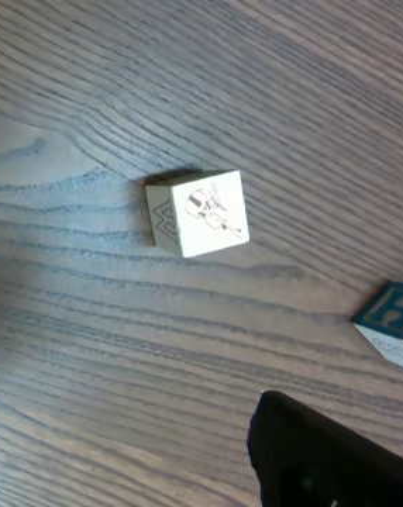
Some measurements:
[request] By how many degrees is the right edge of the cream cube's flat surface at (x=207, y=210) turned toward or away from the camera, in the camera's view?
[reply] 28° away
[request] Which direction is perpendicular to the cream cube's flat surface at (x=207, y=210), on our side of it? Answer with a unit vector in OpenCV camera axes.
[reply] x=0.46, y=0.14, z=-0.88
